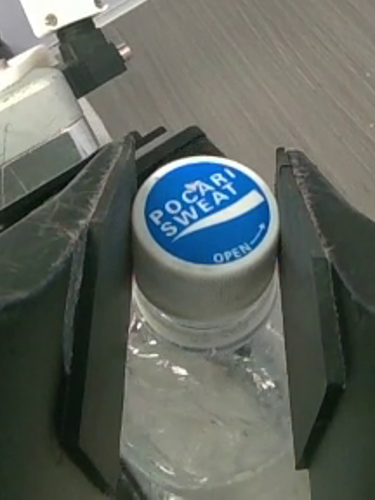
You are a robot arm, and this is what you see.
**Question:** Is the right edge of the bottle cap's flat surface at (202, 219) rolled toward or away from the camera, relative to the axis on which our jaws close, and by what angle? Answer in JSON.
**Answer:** {"direction": "away", "degrees": 5}

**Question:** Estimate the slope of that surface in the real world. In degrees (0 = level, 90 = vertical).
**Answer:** 23°

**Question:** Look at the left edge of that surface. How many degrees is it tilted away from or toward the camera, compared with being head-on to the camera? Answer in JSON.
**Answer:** {"direction": "toward", "degrees": 5}

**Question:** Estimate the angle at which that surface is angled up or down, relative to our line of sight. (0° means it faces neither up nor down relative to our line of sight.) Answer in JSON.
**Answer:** {"direction": "up", "degrees": 33}

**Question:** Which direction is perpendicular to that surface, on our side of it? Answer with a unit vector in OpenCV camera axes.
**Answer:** x=0.05, y=-0.51, z=-0.86

